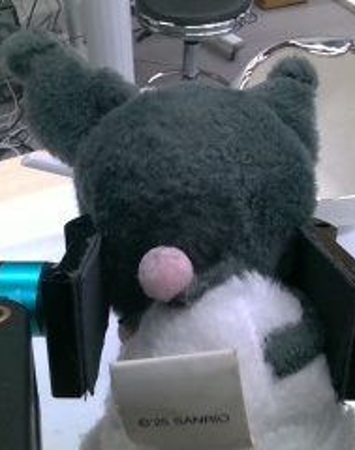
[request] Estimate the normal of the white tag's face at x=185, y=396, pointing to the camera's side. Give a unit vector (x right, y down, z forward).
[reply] [-0.04, 0.18, -0.98]
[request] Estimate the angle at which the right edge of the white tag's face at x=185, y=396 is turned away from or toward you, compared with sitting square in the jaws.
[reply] 5° toward
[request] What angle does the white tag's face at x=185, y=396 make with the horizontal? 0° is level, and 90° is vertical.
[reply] 52°
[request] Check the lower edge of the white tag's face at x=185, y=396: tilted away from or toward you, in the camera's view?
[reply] away
